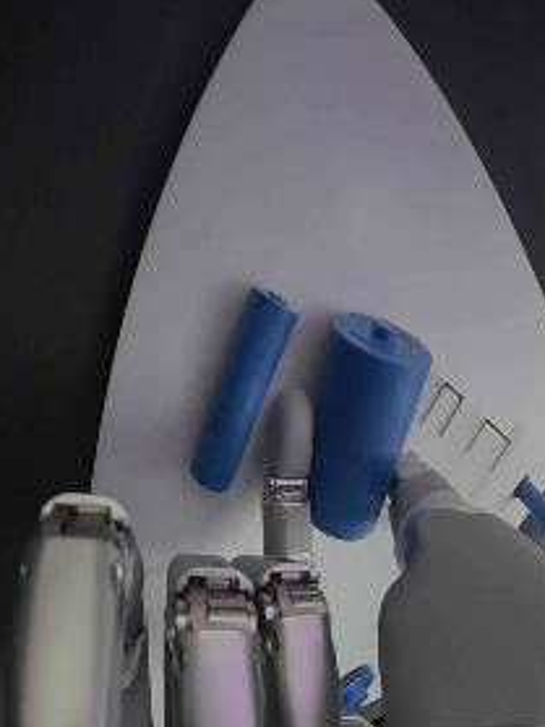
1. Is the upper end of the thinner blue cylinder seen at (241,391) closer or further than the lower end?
Closer.
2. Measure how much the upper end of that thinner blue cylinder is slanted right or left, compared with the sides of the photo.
21° right.
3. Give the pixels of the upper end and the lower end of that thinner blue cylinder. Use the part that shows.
(279,296) and (206,488)
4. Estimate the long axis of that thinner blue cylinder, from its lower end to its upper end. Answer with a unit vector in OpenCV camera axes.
x=0.45, y=-0.86, z=-0.23
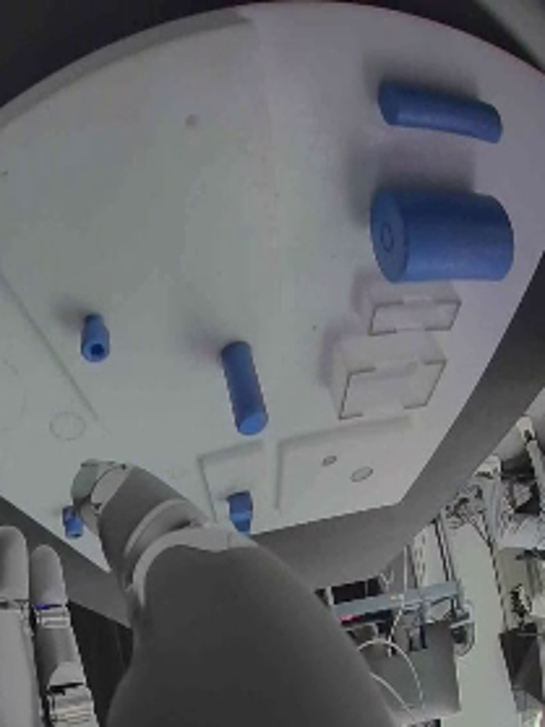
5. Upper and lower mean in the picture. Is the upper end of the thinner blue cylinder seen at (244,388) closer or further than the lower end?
Further.
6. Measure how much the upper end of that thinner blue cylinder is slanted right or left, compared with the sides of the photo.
13° left.
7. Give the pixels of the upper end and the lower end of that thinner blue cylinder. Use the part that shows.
(233,342) and (254,434)
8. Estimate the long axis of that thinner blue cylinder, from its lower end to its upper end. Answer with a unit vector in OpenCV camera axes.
x=-0.25, y=-0.75, z=0.62
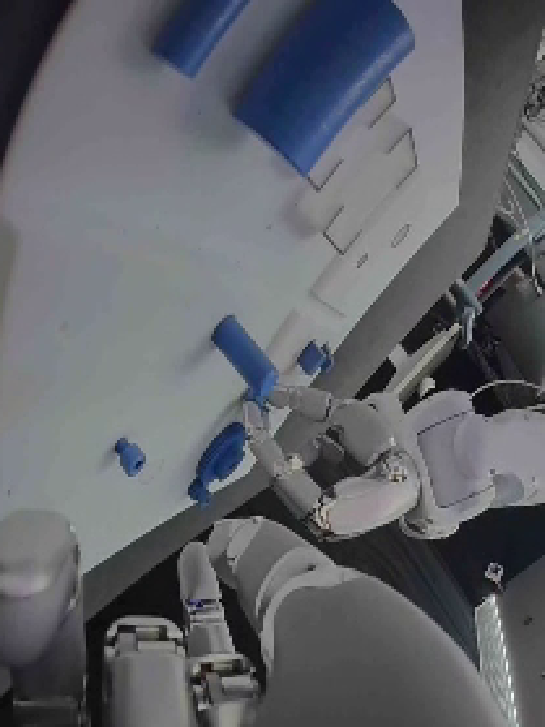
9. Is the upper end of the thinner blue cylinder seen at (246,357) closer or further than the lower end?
Further.
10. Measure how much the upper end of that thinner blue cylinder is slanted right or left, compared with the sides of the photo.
38° left.
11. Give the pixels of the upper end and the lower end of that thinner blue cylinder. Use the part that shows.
(219,323) and (272,390)
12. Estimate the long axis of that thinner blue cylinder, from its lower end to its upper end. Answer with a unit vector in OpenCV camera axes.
x=-0.66, y=-0.69, z=0.31
